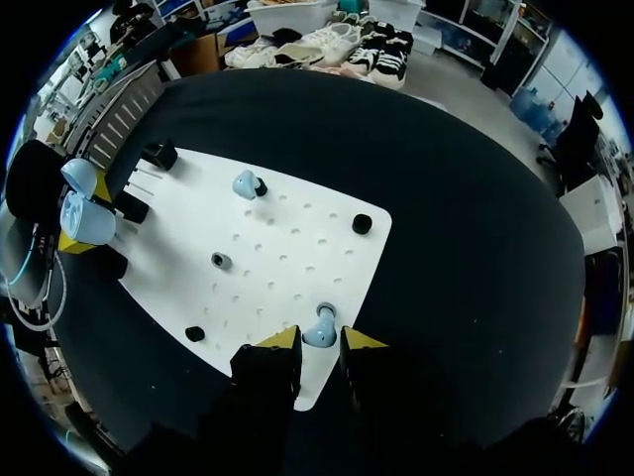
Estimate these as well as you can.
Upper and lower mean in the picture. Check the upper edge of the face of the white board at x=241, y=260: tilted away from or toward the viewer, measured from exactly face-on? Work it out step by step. Normal (right, down, forward): x=-0.07, y=-0.26, z=-0.96
Result: away
